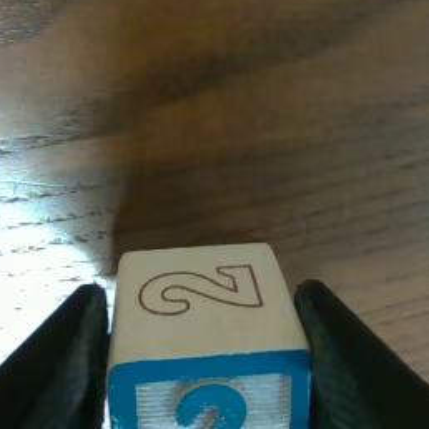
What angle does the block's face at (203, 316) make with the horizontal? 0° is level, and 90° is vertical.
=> 85 degrees
